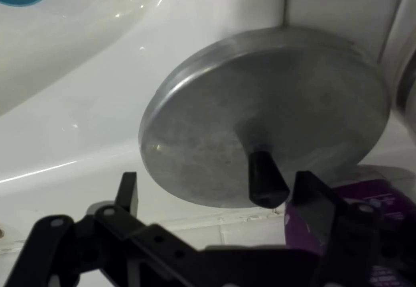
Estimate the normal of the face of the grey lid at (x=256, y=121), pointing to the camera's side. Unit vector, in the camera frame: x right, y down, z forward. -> x=0.12, y=0.73, z=-0.67
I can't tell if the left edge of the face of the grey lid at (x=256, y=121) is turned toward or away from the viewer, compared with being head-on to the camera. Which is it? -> toward
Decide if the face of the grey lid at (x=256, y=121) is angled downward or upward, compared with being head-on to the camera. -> down
